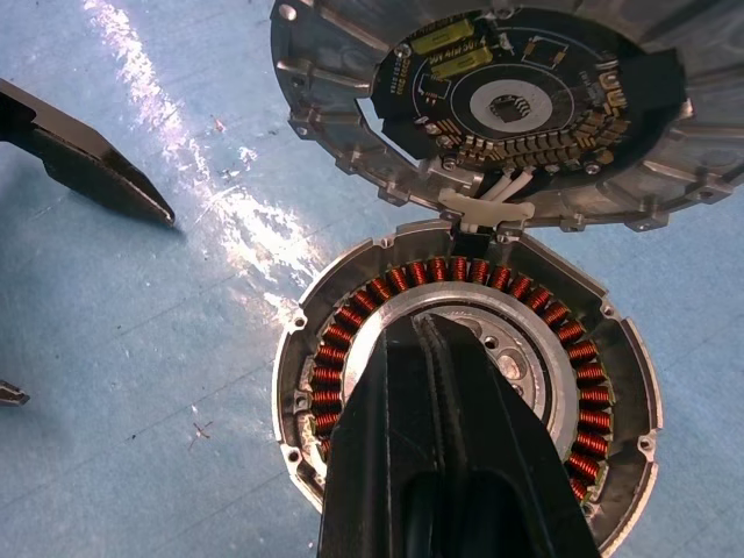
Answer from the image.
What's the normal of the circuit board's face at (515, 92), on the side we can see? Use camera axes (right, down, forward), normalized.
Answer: x=-0.26, y=0.92, z=-0.28
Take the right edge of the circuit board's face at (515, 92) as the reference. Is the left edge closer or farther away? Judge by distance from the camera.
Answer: Farther away
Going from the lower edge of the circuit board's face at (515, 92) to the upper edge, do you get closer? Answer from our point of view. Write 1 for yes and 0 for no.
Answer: 1
